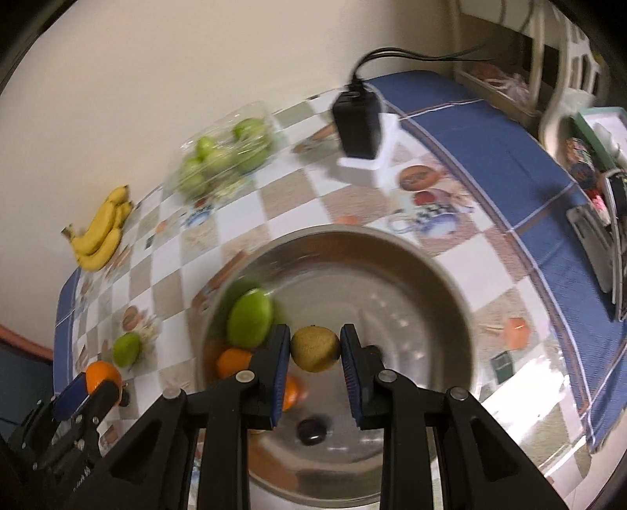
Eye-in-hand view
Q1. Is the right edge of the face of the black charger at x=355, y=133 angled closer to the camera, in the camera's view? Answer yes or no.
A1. yes

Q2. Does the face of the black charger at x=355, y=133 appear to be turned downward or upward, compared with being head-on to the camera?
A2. down

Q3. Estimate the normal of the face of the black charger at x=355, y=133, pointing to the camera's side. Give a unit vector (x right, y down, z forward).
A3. [-0.33, 0.88, -0.33]

